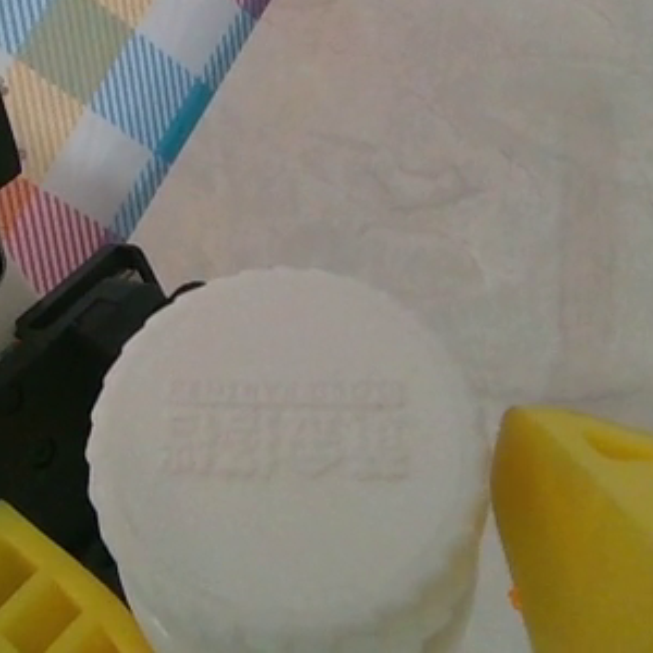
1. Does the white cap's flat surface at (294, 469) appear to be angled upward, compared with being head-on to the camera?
Yes
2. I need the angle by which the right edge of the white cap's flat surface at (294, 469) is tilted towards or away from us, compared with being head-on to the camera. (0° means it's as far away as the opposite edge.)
Towards by 2 degrees
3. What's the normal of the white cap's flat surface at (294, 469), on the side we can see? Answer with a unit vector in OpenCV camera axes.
x=-0.01, y=-0.51, z=-0.86
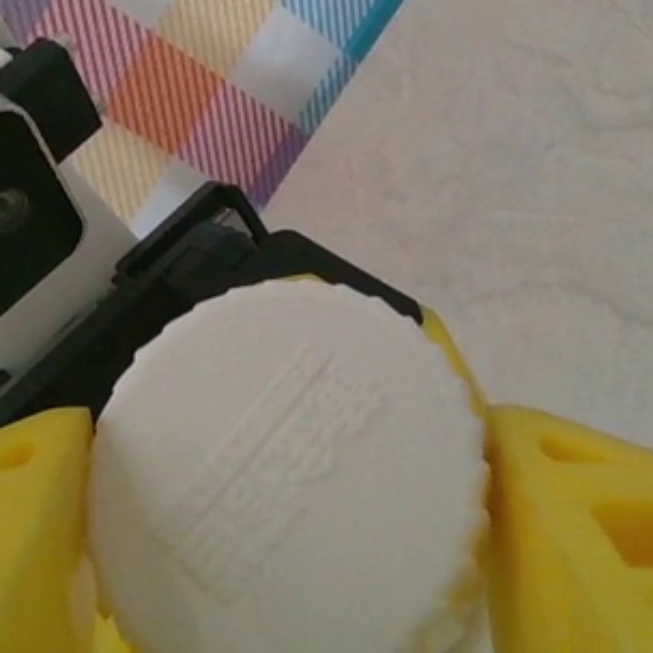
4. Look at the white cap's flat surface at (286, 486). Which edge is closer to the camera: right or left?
Right
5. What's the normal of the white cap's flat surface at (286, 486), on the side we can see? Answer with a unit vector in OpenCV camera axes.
x=-0.16, y=-0.39, z=-0.91
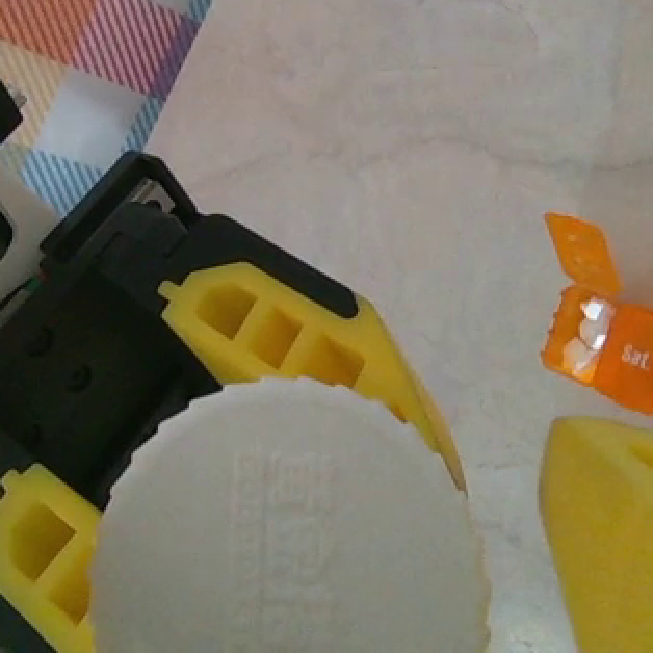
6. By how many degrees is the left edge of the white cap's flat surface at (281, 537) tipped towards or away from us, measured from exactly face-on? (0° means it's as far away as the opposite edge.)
Away by 6 degrees
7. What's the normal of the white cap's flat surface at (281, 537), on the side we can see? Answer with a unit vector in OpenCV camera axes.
x=-0.05, y=-0.17, z=-0.98
